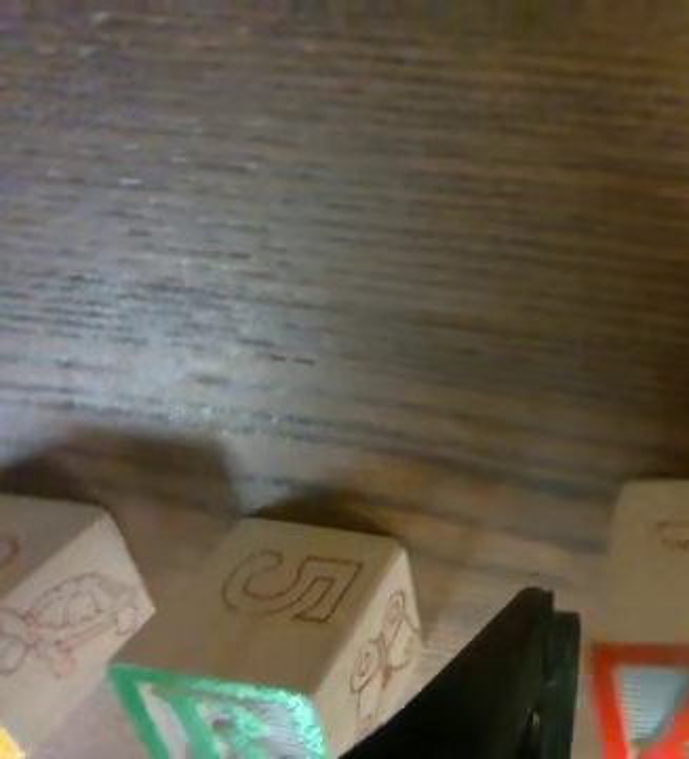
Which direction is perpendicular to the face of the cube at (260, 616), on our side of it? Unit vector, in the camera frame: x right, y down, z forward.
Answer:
(-0.15, -0.83, -0.54)
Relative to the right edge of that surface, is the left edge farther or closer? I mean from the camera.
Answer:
Farther
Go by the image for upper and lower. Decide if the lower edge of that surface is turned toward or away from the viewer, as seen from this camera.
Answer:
Toward
